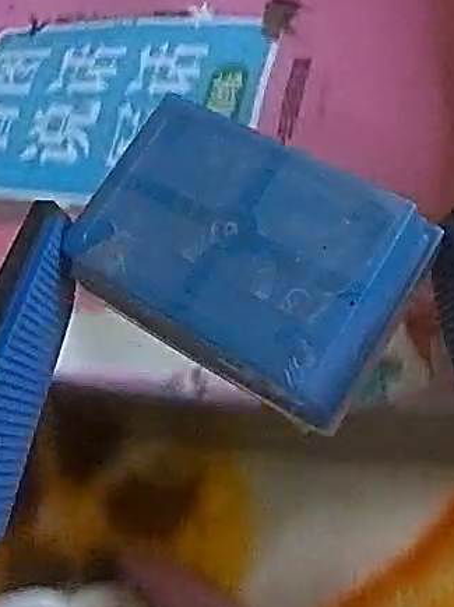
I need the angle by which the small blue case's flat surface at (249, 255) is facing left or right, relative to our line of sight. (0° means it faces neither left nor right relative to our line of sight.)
15° left
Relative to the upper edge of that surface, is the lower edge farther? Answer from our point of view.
nope
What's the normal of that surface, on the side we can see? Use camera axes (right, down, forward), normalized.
[-0.26, -0.34, -0.90]
